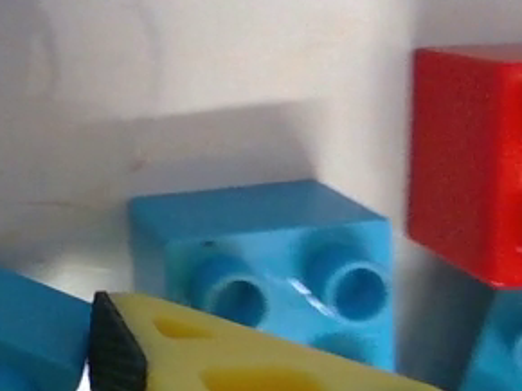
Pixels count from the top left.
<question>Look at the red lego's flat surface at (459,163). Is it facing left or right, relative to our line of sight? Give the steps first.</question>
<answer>Normal (right, down, forward): x=-0.90, y=0.07, z=-0.42
Result: Left.</answer>
